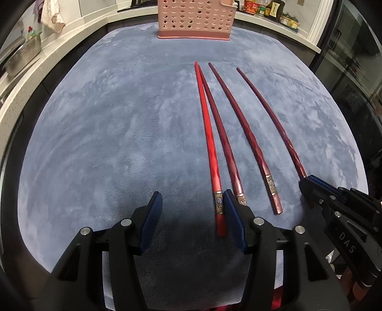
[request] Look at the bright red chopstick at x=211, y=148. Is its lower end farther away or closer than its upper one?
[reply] Closer
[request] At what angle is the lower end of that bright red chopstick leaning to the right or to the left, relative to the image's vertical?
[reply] Right by 9°
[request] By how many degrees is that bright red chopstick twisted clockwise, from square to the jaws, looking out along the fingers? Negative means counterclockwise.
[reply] -6
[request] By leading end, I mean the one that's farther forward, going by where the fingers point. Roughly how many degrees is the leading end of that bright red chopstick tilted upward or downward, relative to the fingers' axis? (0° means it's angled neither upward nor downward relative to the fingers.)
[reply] Up by 49°
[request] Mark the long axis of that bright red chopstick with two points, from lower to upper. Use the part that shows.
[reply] x=222, y=236 and x=195, y=61
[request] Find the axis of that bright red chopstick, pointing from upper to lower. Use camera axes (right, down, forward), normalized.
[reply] [0.07, 0.90, -0.44]
